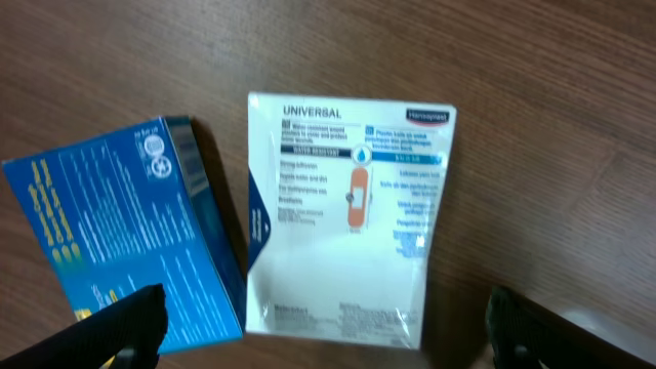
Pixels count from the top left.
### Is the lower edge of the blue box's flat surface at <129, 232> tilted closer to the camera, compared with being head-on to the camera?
No

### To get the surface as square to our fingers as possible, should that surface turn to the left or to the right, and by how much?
Turn it to the right by 2 degrees

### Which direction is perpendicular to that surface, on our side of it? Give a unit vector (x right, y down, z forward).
[-0.03, 0.19, -0.98]

